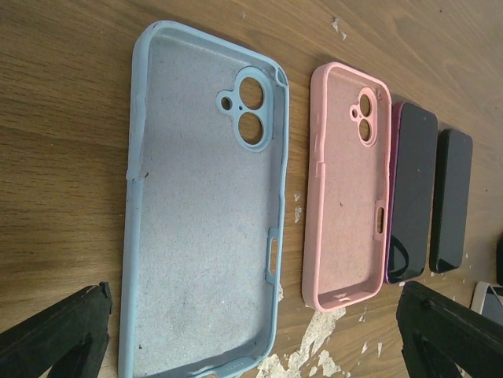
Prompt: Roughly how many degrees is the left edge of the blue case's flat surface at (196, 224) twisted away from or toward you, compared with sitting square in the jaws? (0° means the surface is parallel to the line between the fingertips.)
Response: Toward me by 38 degrees.

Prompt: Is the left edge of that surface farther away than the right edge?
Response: No.

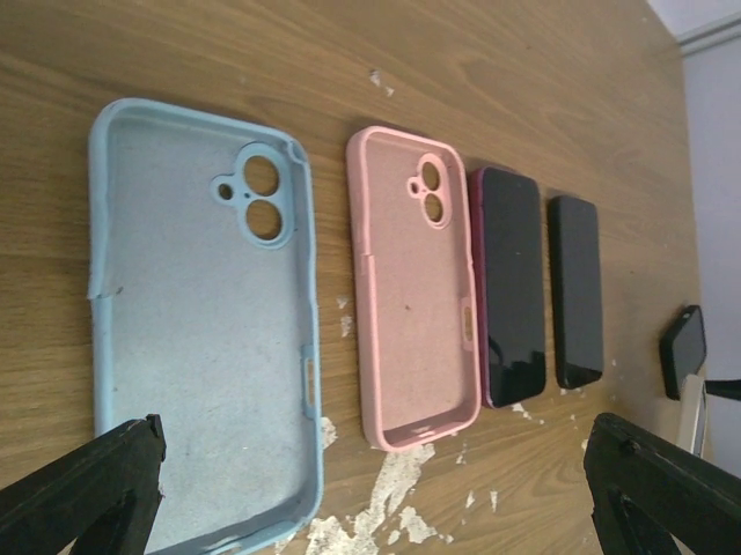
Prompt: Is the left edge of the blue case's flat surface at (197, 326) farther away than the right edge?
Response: No.

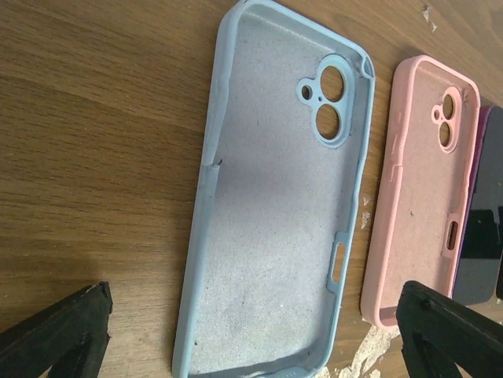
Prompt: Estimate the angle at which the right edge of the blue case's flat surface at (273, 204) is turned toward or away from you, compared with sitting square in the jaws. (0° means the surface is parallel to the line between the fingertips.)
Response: Away from me by 31 degrees.

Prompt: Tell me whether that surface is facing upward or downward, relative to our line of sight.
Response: Downward.

